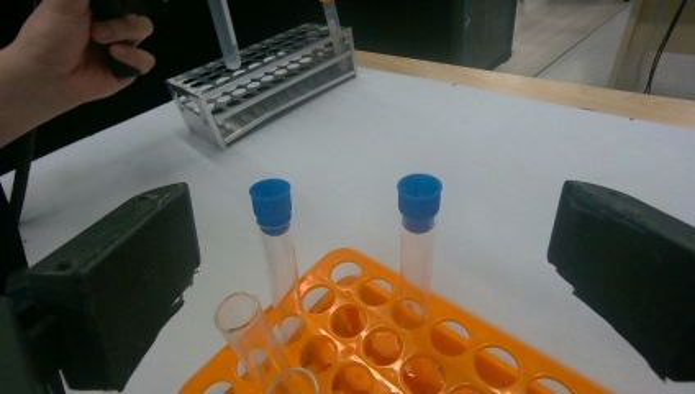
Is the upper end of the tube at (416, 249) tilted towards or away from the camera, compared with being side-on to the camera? towards
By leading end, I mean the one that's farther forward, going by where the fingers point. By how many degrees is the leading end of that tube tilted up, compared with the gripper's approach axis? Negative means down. -67
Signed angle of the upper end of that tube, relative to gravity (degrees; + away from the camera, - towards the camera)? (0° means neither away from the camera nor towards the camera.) 0
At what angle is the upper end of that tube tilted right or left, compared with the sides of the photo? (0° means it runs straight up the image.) 3° right
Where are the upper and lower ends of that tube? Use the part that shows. (419, 174) and (412, 328)
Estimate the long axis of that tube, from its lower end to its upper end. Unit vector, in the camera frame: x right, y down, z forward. (-0.10, -0.76, -0.65)
